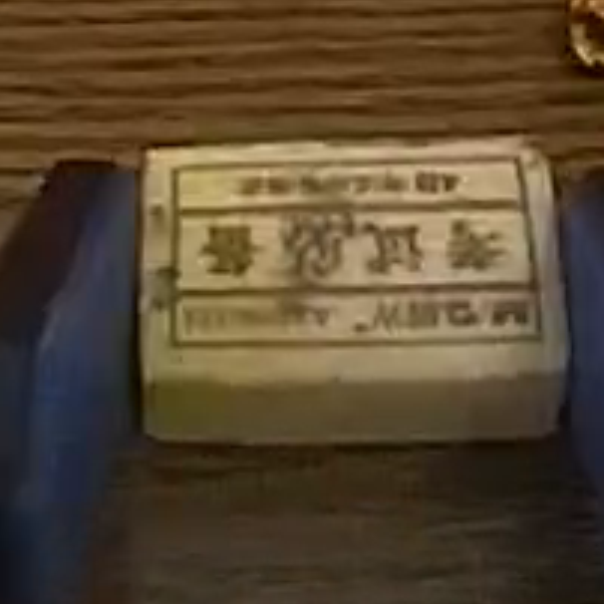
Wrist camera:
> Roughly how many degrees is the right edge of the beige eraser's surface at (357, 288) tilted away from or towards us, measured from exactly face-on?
3° towards us.
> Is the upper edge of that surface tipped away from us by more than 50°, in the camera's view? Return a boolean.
False
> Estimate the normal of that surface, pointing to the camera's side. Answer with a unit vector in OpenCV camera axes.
[-0.07, -0.48, -0.87]
